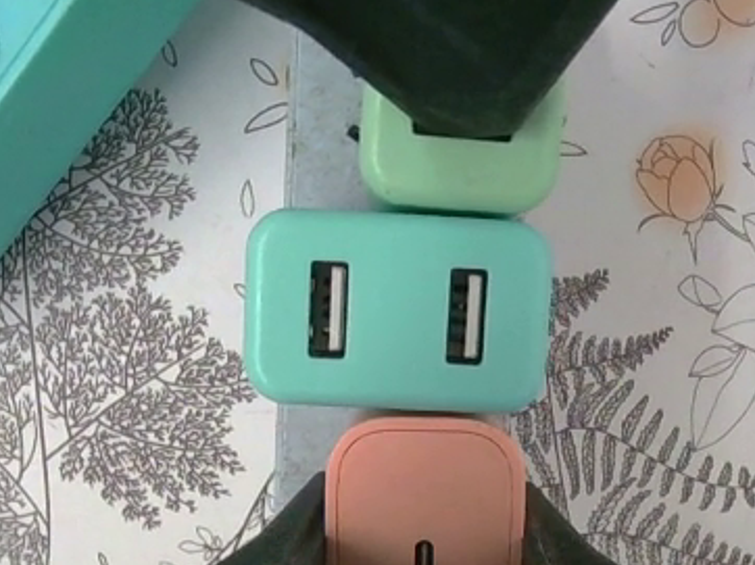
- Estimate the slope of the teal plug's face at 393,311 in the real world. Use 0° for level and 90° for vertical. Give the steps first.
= Normal (right, down, forward): x=-0.02, y=0.02, z=-1.00
Up: x=-0.03, y=0.06, z=-1.00
Result: 2 degrees
